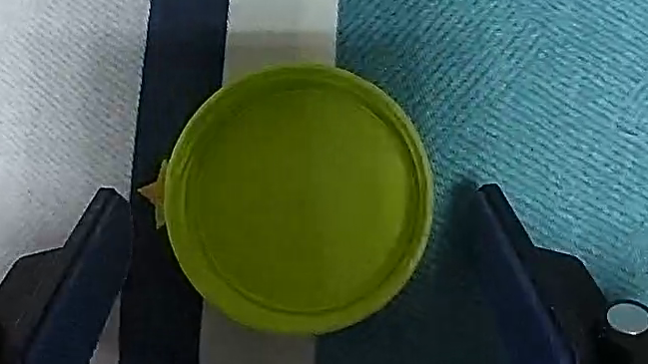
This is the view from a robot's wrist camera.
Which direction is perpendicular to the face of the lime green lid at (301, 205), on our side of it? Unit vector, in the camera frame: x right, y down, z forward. [-0.13, -0.01, -0.99]
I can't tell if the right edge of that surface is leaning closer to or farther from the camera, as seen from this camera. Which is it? Closer
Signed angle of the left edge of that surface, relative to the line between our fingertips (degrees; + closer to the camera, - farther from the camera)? -10
